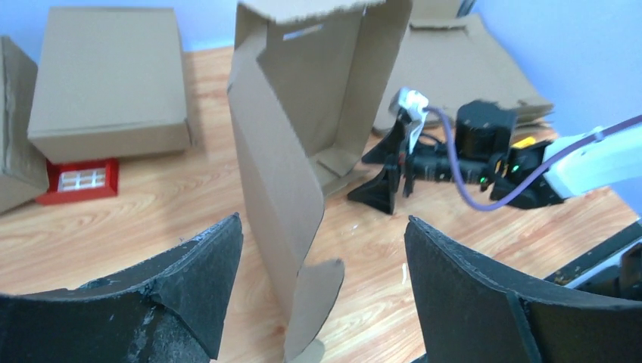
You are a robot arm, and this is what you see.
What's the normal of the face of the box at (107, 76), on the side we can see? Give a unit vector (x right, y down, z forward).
[0.17, -0.51, -0.84]
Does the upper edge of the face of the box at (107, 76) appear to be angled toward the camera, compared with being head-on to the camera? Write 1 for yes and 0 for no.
0
